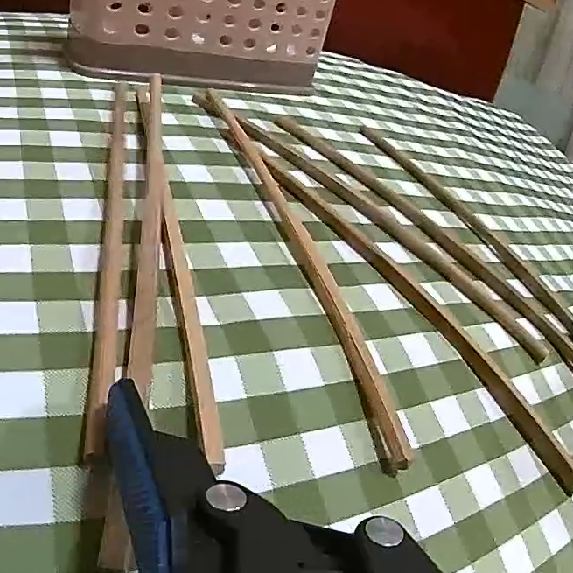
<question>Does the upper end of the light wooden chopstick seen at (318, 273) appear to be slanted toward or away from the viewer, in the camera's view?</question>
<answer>away from the viewer</answer>
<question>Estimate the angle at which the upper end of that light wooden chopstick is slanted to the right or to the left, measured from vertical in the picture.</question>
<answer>to the left by 27°</answer>
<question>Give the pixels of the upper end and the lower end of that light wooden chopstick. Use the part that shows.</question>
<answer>(207, 90) and (403, 468)</answer>
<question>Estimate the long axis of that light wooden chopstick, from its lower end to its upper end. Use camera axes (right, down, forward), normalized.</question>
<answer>x=-0.33, y=-0.69, z=0.64</answer>
